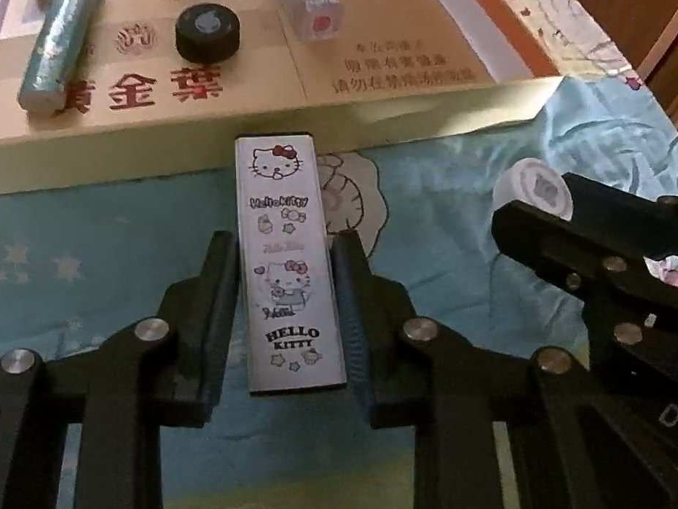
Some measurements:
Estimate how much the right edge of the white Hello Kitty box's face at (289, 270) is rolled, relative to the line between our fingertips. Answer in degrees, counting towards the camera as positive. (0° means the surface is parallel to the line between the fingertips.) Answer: -4
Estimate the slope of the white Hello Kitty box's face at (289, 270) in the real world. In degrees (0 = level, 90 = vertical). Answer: 3 degrees
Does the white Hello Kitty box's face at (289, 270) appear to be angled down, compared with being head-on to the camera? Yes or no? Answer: No
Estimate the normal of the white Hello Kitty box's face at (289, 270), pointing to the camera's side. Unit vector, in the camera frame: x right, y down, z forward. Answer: (0.18, -0.33, -0.93)
